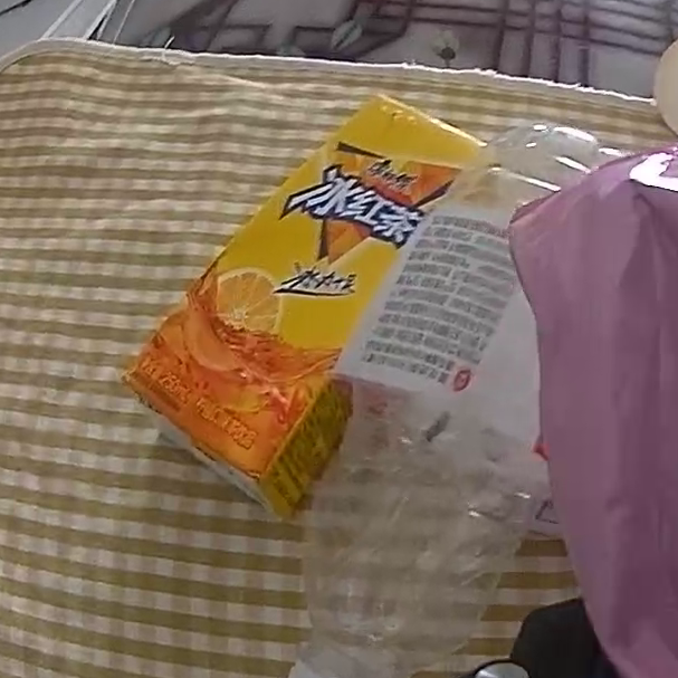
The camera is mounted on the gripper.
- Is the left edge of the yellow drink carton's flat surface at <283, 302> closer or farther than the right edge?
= farther
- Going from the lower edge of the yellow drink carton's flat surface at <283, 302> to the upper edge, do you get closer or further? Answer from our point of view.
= further
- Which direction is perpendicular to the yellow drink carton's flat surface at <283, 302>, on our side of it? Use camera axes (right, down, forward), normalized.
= [-0.11, -0.48, -0.87]
